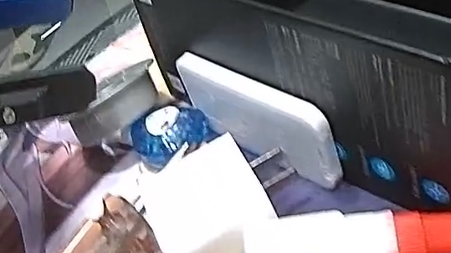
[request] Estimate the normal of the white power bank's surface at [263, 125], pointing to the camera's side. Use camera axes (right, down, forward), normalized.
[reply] (-0.70, 0.61, -0.37)
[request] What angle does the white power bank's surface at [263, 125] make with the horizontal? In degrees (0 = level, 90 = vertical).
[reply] 89°
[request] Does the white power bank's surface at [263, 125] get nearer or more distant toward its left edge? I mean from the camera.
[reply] more distant
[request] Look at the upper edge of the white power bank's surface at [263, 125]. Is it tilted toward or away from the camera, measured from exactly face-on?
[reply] toward
